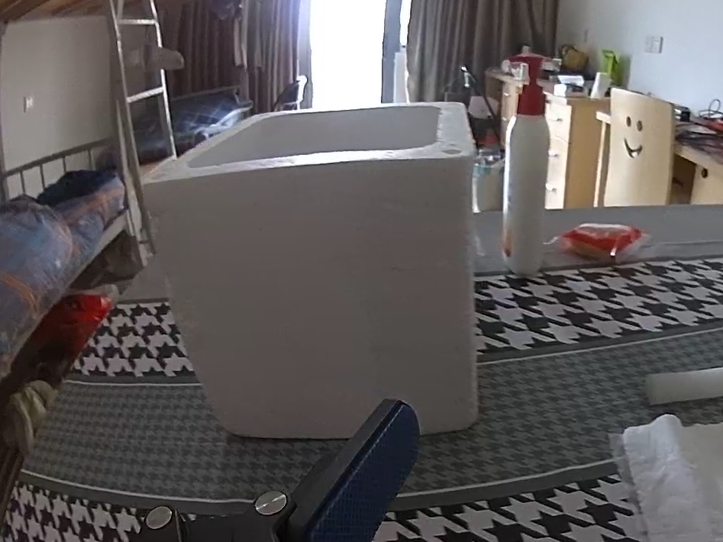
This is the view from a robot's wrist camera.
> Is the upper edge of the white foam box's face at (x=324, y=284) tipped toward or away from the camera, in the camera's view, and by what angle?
toward by 30°
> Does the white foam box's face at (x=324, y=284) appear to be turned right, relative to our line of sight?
no
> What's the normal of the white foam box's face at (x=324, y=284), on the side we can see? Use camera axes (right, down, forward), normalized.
x=-0.14, y=0.47, z=-0.87
